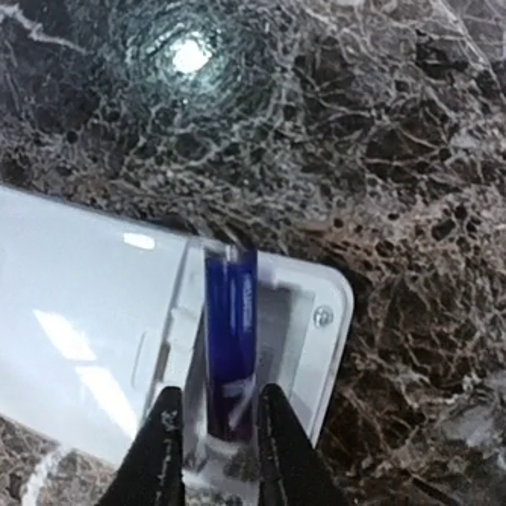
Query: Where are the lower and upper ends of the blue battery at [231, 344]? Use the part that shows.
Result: [231, 441] and [231, 246]
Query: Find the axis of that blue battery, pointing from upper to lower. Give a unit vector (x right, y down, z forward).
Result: x=0.00, y=0.97, z=0.25
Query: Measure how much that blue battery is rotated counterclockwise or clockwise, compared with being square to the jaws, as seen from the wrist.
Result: 0°
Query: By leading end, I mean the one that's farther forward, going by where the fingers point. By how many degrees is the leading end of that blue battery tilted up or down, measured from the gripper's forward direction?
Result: up by 67°
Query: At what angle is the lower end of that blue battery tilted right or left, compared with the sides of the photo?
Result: 0°
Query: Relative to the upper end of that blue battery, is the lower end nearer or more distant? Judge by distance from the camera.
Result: more distant
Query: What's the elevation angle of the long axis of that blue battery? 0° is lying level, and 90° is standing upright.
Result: 15°
